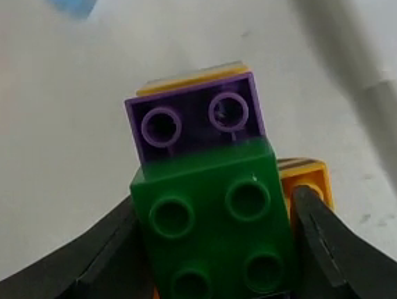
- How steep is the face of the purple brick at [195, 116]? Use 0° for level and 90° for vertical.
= 14°
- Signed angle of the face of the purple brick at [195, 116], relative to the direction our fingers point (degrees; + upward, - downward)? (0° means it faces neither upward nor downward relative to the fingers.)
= 42
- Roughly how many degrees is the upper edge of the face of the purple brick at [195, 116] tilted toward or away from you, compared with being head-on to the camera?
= 7° toward
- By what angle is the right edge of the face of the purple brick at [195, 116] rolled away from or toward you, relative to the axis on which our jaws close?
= 6° away
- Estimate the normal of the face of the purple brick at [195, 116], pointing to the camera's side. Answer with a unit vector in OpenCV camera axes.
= (0.02, 0.18, -0.98)
